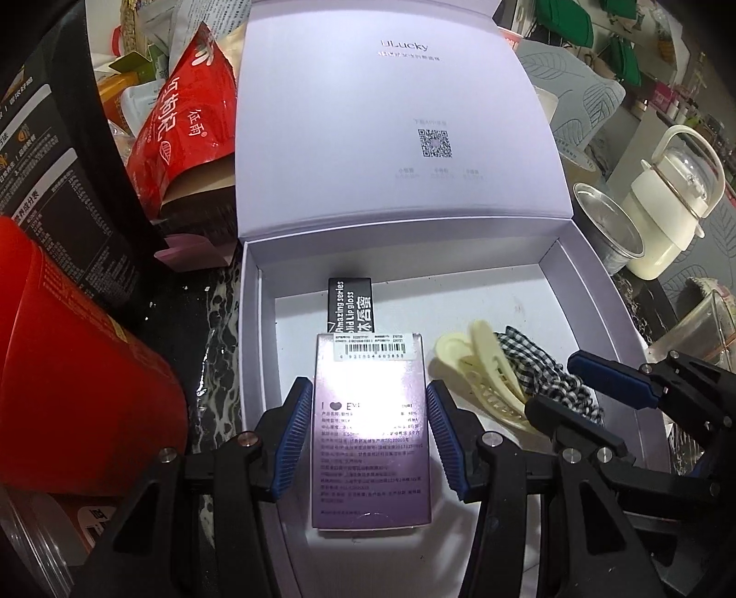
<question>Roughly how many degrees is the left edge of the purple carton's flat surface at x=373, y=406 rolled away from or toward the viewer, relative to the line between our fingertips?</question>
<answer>5 deg toward the viewer</answer>
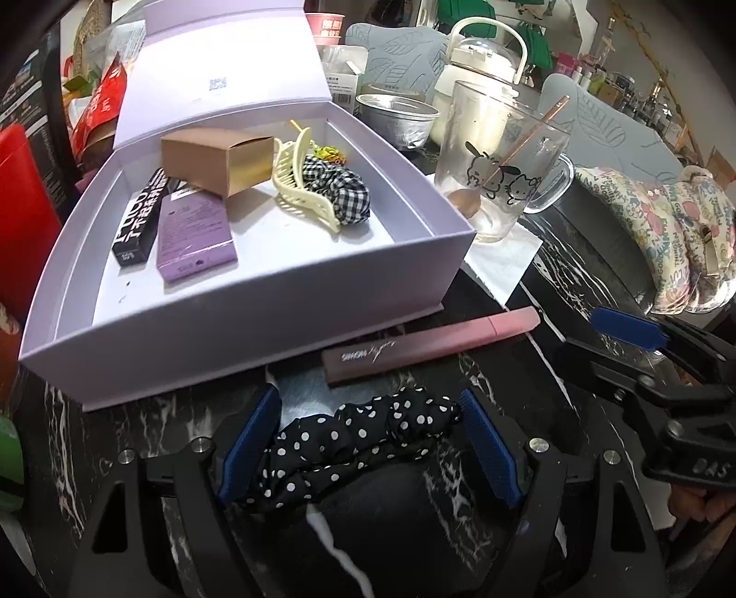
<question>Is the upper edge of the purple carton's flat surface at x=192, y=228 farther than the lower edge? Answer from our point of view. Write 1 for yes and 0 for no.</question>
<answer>1</answer>
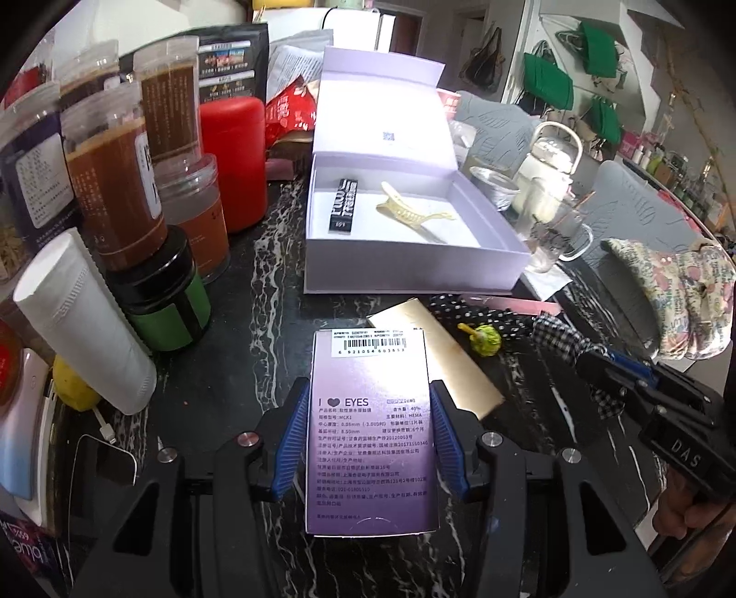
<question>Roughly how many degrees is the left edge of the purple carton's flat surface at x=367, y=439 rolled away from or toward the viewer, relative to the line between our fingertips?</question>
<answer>0 deg</answer>
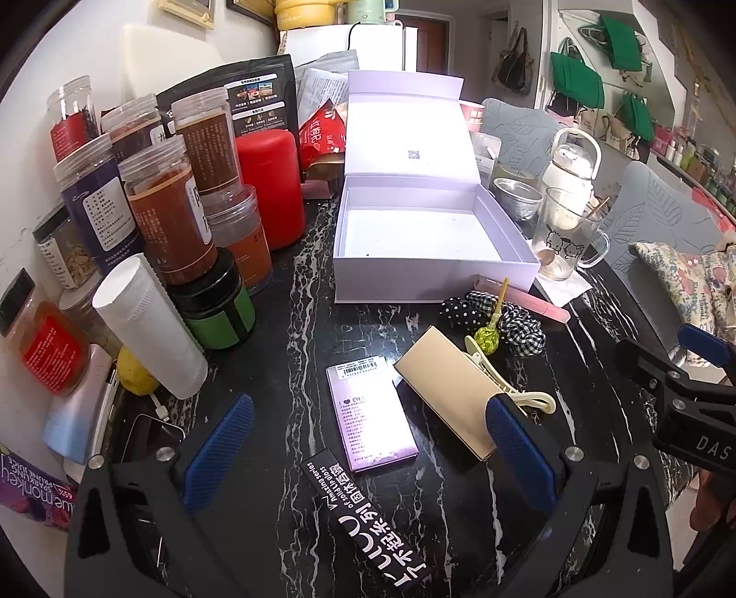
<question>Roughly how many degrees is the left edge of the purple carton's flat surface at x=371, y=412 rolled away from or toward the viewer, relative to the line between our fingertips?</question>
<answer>1 deg away from the viewer</answer>
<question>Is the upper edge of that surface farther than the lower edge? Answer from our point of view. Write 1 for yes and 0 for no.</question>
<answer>1</answer>
